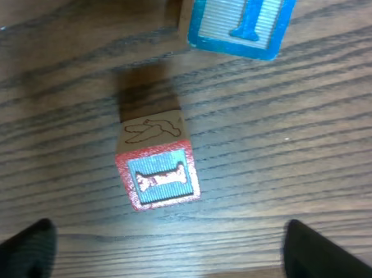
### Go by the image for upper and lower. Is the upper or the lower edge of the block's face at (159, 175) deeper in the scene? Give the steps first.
Normal (right, down, forward): x=0.10, y=0.45, z=-0.89
Result: the lower edge

